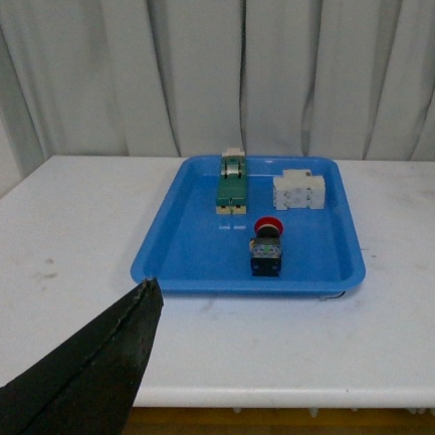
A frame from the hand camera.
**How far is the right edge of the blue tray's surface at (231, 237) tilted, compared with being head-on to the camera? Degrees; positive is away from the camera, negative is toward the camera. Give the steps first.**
Normal (right, down, forward): [-0.07, -0.83, -0.56]
Result: -5

